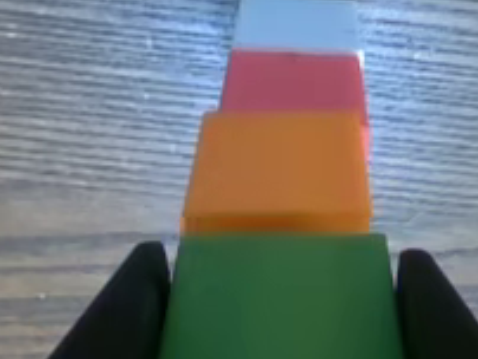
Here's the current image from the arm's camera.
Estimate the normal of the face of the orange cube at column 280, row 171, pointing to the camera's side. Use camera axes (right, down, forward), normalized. x=-0.02, y=-0.77, z=-0.64
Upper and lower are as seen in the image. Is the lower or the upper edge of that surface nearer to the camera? Lower
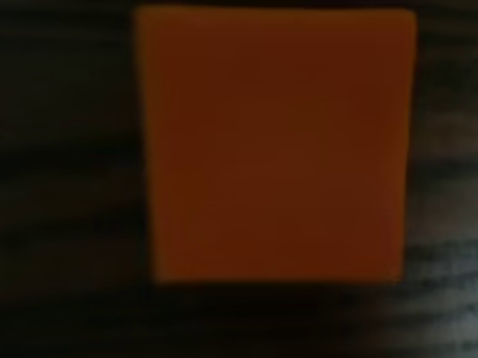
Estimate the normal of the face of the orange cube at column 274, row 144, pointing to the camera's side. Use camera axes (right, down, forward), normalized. x=-0.06, y=0.11, z=-0.99
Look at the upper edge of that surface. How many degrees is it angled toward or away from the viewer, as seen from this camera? 3 degrees toward
